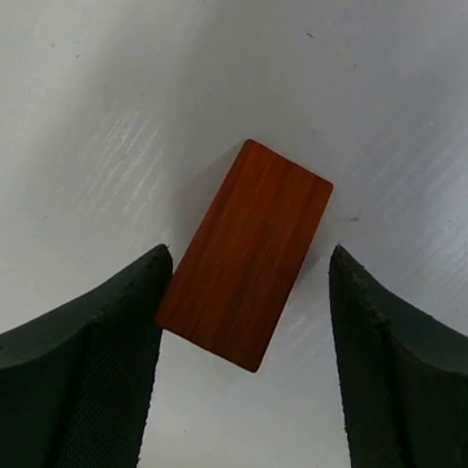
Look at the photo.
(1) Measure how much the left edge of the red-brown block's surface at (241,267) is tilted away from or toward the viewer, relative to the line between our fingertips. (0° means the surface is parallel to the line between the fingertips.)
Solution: toward by 10 deg
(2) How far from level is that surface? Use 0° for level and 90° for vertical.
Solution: 33 deg
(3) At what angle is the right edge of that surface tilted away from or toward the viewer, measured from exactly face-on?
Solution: away by 7 deg
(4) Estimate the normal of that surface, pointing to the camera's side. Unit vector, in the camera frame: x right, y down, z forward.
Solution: x=0.10, y=-0.12, z=-0.99
